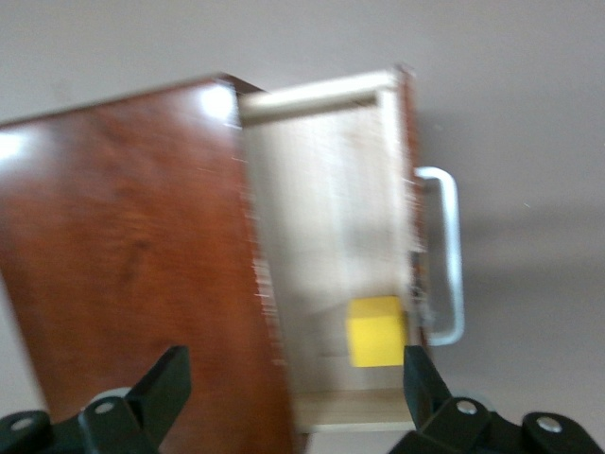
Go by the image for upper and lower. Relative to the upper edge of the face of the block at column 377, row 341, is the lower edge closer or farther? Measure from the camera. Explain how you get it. Normal (right, down, forward): [-0.20, 0.19, -0.96]
Result: farther
